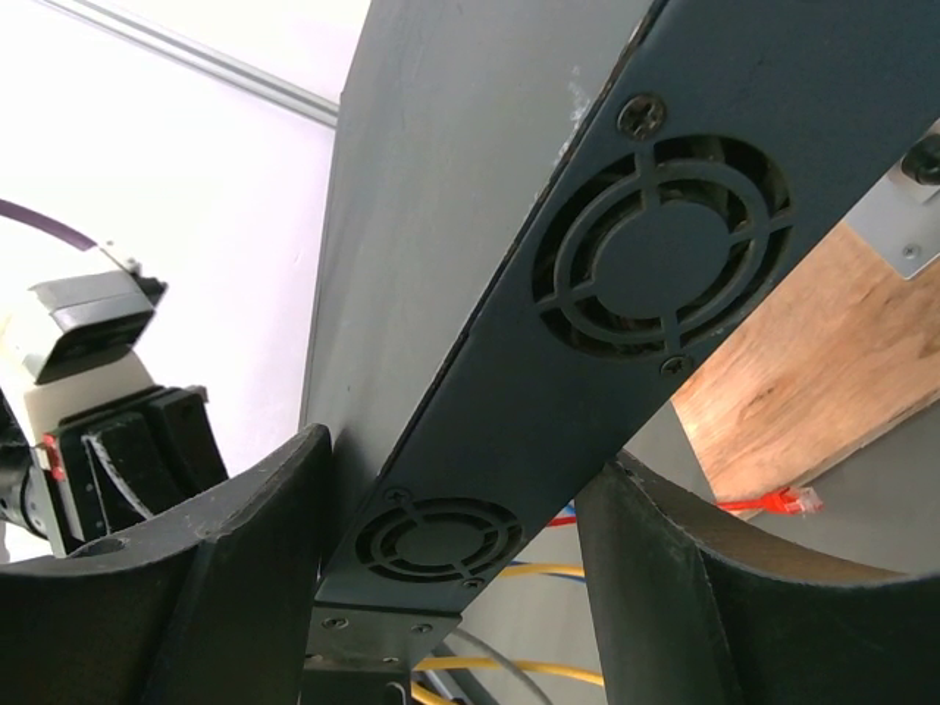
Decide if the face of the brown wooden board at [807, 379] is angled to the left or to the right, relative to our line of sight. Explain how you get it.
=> Normal (right, down, forward): [-0.87, -0.27, -0.41]
Result: To the left
